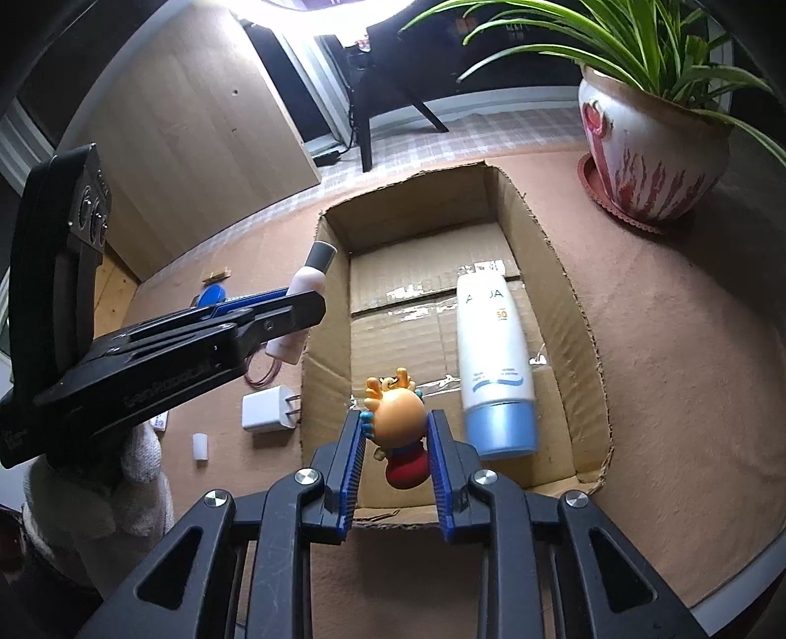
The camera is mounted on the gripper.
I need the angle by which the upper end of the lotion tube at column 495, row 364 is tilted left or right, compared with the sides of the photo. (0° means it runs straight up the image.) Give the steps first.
Ends: upper column 475, row 271; lower column 508, row 457
Result: Left by 10 deg.
